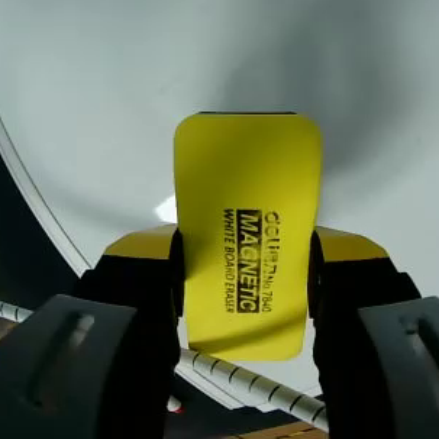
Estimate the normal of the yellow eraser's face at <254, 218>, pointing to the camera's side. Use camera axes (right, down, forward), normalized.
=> x=-0.08, y=0.34, z=-0.94
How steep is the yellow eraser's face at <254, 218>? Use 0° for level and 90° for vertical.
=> 5°.
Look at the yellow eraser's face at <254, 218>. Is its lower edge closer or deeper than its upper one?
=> Deeper.
